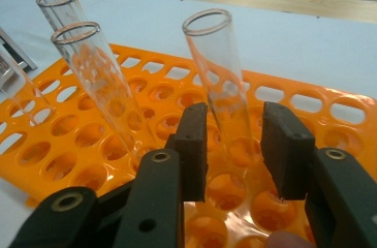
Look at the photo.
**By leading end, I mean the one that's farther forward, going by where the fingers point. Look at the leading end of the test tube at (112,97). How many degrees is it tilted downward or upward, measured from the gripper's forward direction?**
Down by 56 degrees

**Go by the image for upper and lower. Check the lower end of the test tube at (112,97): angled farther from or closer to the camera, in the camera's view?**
Farther

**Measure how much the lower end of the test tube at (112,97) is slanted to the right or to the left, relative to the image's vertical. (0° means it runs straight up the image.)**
Right by 31 degrees

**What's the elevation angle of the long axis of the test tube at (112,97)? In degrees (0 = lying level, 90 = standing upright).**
88 degrees

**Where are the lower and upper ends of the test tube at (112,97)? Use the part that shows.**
(148,157) and (68,25)

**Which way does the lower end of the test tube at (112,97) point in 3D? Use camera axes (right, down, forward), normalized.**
[0.17, 0.62, 0.77]

